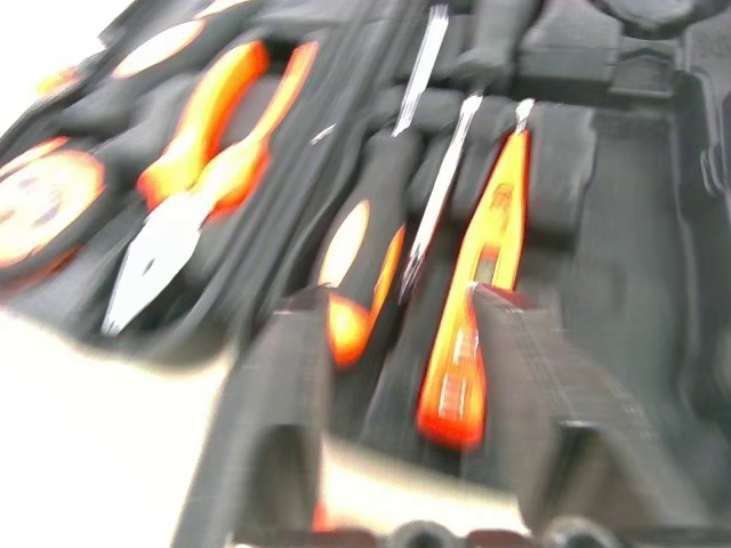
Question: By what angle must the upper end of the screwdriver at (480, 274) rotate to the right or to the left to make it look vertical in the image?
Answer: turn it left by 16 degrees

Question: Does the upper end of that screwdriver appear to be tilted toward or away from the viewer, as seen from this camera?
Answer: away

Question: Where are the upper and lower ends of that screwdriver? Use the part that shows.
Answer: (530, 99) and (432, 440)

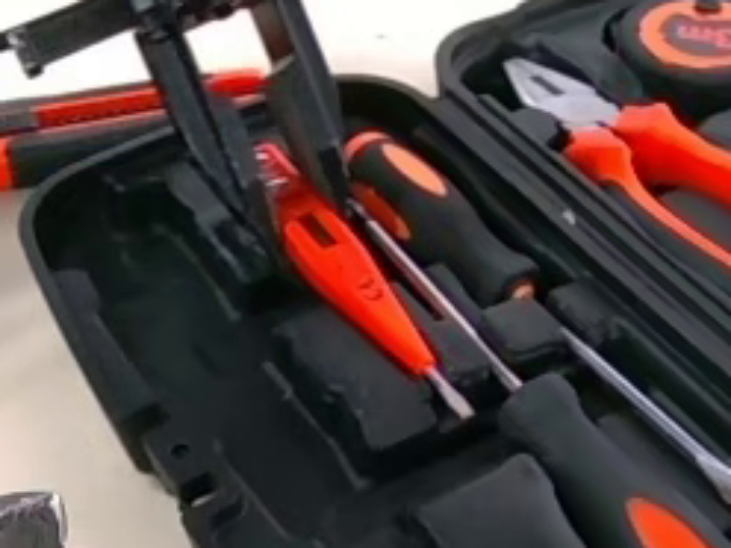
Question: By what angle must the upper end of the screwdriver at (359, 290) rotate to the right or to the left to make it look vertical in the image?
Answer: turn it right by 39 degrees

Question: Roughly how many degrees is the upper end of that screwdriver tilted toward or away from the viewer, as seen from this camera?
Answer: away by 41 degrees

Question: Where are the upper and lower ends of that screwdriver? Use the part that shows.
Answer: (250, 154) and (465, 421)

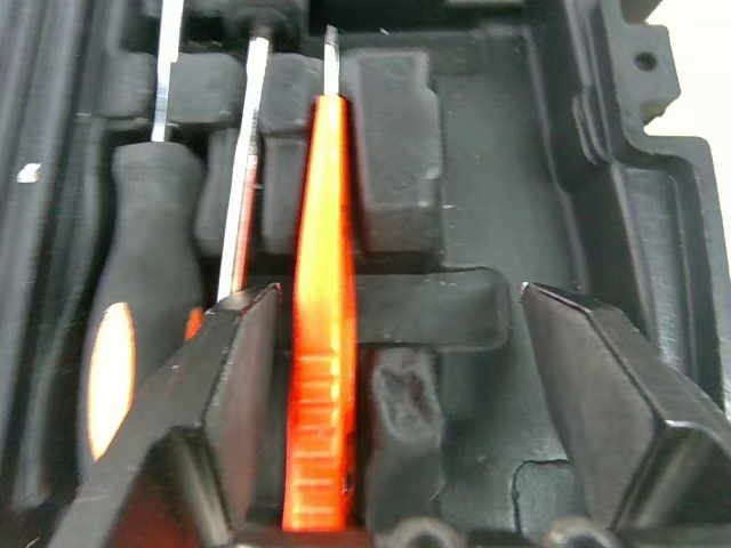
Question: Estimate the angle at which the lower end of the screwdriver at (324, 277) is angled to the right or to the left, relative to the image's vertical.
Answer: left by 1 degree

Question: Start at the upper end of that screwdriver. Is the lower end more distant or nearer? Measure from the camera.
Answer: nearer

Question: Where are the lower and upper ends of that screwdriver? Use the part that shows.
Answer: (318, 530) and (330, 27)

